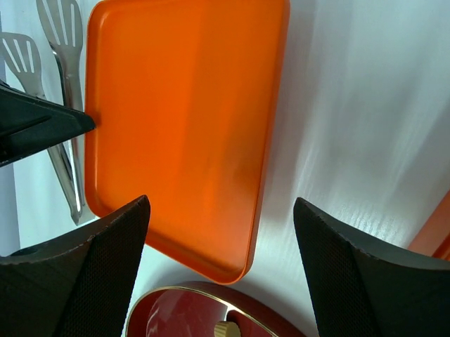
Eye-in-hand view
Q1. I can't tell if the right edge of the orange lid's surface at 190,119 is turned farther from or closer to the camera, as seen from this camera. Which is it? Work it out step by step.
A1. Normal (right, down, forward): [-0.56, 0.11, -0.82]
Result: closer

